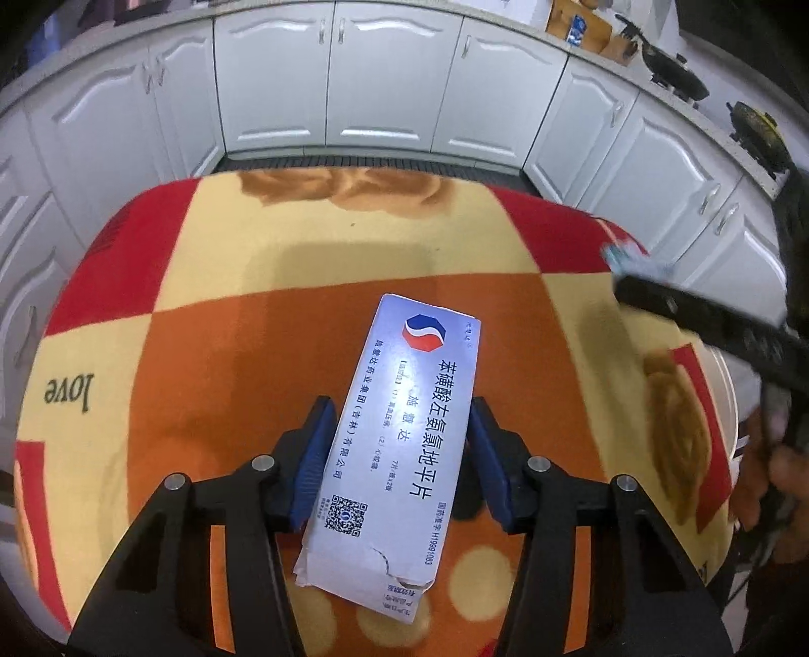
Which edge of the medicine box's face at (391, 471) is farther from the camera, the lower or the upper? the upper edge
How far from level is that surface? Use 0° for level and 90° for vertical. 11°
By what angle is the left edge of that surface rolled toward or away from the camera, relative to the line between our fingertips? toward the camera by 3°
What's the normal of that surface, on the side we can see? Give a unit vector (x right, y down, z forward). (0.08, -0.67, -0.74)
